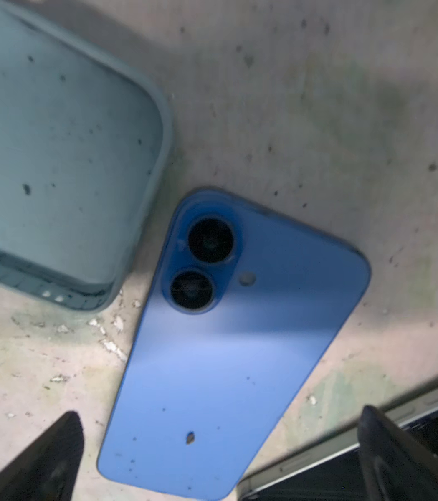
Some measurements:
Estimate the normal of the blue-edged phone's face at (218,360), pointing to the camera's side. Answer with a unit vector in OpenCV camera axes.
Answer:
x=0.02, y=0.40, z=-0.92
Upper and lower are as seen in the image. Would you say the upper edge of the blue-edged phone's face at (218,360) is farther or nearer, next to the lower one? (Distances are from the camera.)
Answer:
nearer
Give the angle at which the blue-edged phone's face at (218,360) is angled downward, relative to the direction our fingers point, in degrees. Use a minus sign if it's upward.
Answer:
-1
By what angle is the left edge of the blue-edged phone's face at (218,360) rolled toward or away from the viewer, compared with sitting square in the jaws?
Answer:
0 degrees
